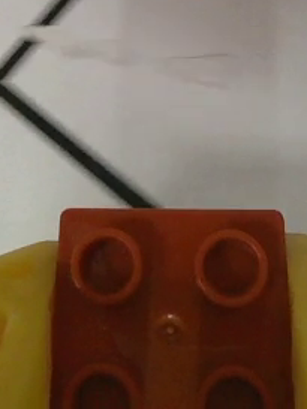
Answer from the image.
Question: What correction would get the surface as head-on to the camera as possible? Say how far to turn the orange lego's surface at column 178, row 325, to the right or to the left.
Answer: Turn it right by 1°

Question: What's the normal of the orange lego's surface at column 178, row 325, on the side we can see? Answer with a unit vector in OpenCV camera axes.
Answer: x=-0.05, y=-0.11, z=-0.99

